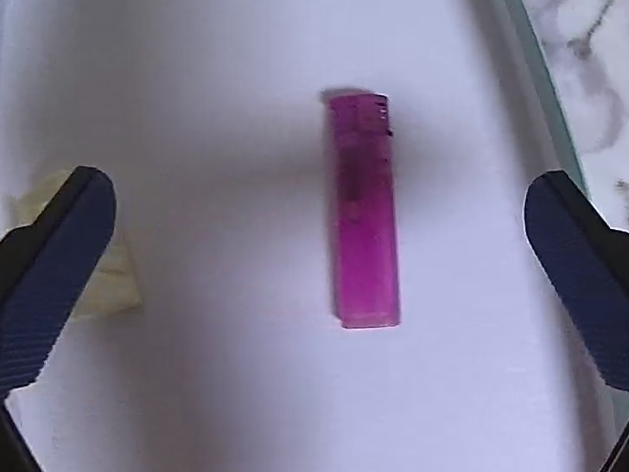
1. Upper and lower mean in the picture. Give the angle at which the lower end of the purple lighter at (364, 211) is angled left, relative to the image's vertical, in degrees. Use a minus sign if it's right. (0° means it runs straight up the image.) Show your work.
Ends: lower (365, 327); upper (361, 93)
Result: -1
